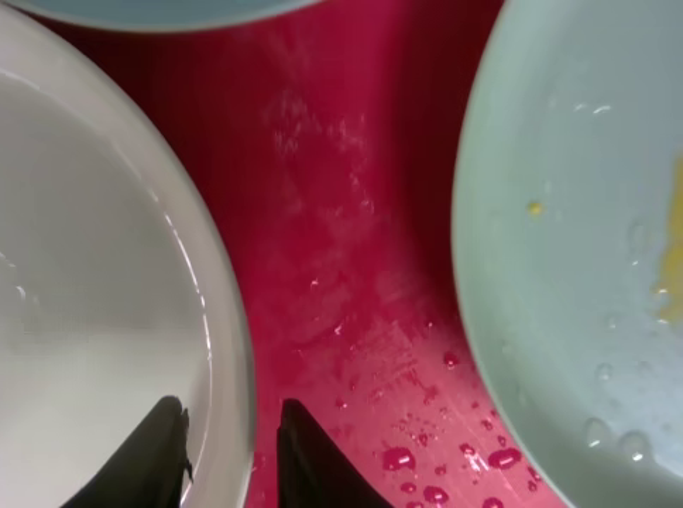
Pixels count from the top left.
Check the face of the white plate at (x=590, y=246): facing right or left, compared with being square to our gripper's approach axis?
Left.
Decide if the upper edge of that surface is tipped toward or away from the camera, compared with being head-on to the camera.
Toward the camera.
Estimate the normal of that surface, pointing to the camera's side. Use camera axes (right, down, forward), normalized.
x=0.05, y=0.19, z=-0.98
